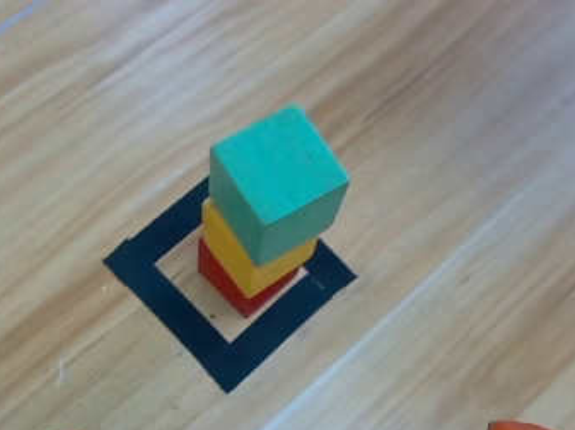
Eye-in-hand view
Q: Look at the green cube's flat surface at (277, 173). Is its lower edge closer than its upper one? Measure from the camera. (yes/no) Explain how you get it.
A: Normal (right, down, forward): x=0.16, y=-0.38, z=-0.91
Result: yes
